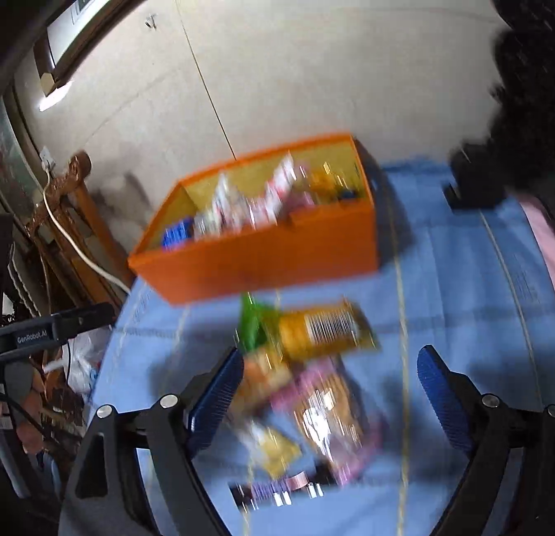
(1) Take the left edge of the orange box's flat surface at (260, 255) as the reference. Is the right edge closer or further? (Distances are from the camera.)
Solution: closer
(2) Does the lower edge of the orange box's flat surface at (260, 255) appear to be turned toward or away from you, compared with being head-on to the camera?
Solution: away
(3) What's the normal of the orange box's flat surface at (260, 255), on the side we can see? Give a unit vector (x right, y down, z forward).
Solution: x=-0.08, y=0.77, z=-0.63
